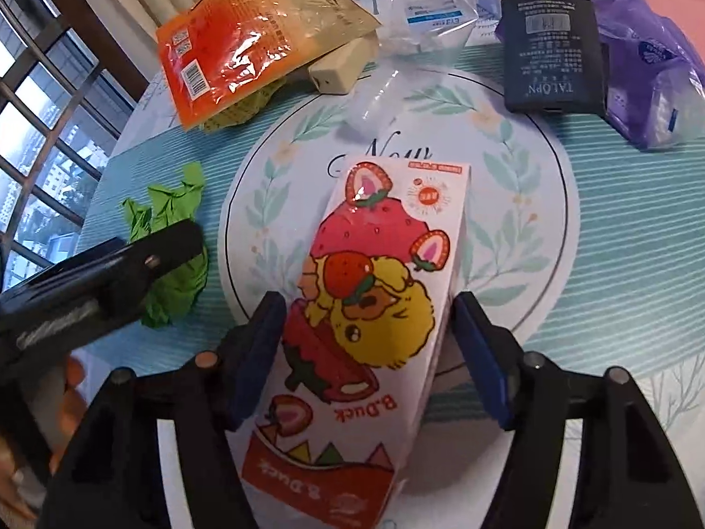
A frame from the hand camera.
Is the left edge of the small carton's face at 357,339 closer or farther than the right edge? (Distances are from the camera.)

Farther.

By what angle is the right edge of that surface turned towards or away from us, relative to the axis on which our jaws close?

11 deg towards us.

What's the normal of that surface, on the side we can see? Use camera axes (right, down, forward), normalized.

[-0.23, -0.29, -0.93]

